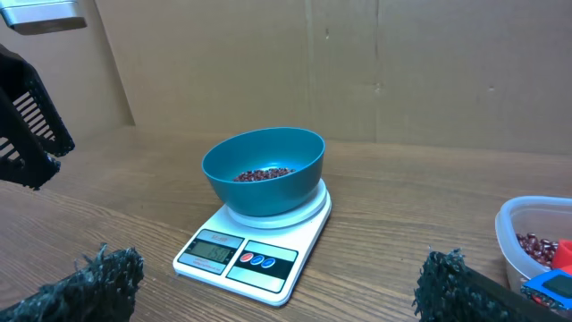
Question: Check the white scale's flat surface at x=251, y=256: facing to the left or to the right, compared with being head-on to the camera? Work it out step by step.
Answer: Normal (right, down, forward): x=-0.17, y=-0.84, z=-0.52
Result: left

